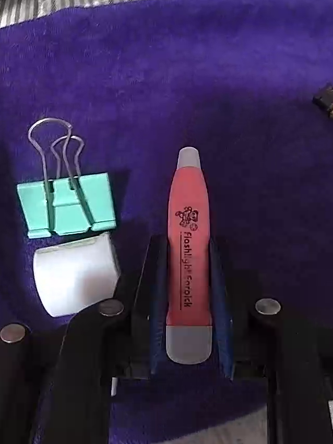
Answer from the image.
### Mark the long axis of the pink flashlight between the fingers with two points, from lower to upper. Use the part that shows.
<189, 364> and <188, 147>

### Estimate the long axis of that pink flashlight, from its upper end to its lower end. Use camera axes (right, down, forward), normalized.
(-0.02, 0.96, -0.27)

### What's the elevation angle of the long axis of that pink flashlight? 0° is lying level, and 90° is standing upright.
1 deg.

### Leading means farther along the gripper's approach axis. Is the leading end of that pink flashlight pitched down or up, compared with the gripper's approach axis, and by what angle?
Up by 49 deg.

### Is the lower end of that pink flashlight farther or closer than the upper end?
Closer.

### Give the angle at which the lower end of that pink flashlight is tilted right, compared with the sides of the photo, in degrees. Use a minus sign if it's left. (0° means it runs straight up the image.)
0

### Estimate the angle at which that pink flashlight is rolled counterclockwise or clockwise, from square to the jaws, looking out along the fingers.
0 deg.

